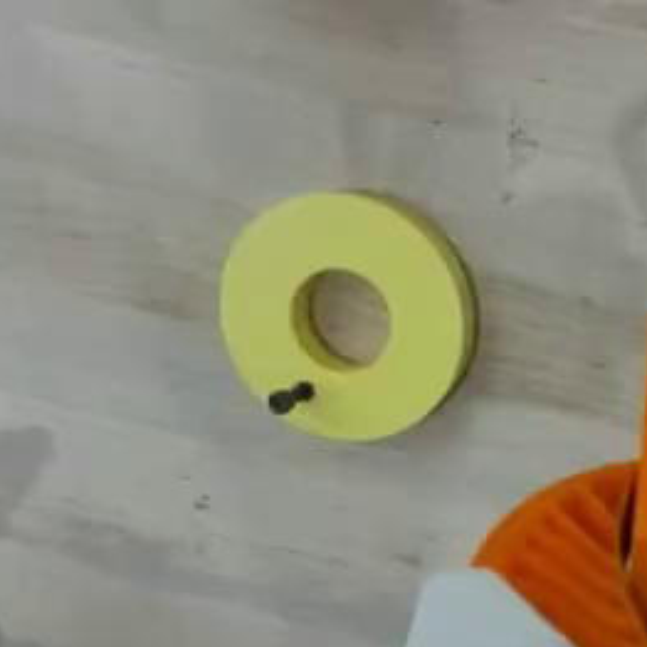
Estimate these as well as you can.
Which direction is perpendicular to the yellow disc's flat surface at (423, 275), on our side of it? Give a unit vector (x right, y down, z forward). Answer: [-0.41, 0.18, -0.90]
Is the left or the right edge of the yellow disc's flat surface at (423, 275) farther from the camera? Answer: the left edge
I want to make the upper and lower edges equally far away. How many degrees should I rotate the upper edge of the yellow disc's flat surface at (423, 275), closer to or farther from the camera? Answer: turn it farther from the camera by 8°
